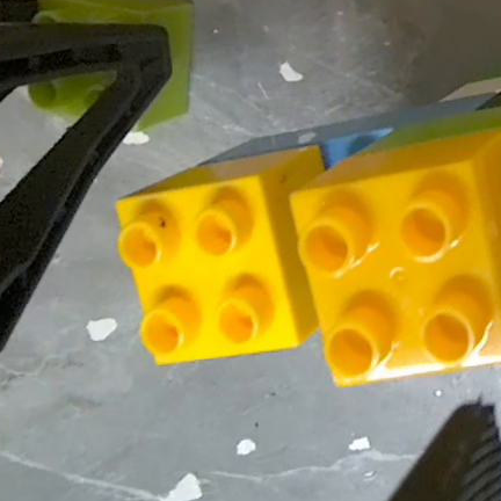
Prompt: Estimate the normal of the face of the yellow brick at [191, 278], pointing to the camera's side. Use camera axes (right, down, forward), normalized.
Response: x=-0.59, y=0.33, z=-0.74

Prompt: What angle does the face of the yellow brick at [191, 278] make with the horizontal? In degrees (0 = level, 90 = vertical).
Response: 4 degrees.

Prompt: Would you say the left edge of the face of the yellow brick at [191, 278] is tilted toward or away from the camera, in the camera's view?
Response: Away.

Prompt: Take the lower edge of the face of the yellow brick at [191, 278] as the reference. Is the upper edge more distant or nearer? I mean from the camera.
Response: Nearer.

